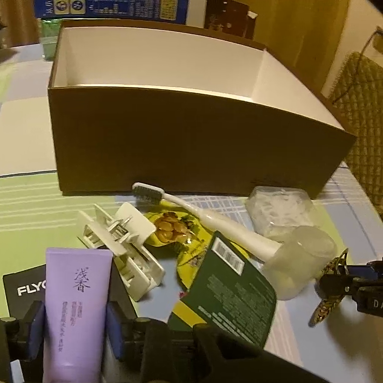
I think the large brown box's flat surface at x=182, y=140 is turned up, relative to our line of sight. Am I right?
No

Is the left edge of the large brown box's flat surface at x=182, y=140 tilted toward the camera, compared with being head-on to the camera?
Yes

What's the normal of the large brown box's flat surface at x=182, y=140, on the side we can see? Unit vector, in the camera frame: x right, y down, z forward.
[0.23, 0.75, -0.62]

